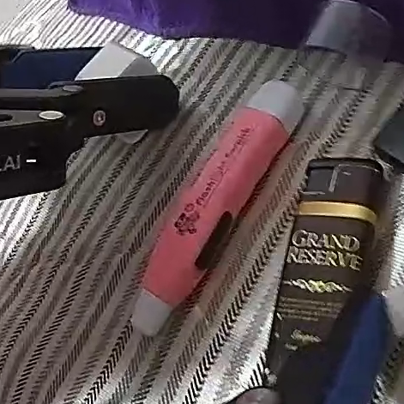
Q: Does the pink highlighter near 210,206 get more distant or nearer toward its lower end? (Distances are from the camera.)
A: nearer
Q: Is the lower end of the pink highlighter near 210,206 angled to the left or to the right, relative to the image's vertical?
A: to the left
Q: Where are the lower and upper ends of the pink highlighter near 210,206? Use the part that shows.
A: 140,332 and 290,84
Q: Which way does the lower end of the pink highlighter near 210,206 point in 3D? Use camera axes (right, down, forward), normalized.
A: (-0.54, 0.82, -0.18)
